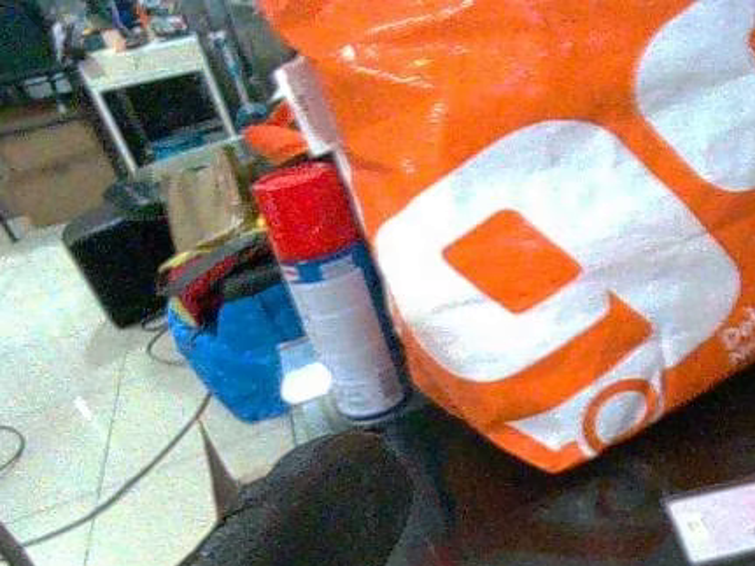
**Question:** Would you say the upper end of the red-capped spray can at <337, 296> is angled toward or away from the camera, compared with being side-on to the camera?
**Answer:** Toward.

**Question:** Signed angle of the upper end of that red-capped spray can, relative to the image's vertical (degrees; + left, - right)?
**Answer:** 21

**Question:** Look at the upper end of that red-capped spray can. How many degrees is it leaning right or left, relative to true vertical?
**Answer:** 1 degree left.

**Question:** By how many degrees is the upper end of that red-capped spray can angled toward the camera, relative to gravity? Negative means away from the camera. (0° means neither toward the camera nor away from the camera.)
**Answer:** -1

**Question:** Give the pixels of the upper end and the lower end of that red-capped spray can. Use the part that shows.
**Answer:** <287, 168> and <384, 414>

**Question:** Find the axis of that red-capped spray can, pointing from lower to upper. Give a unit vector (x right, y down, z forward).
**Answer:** [-0.29, -0.88, -0.38]

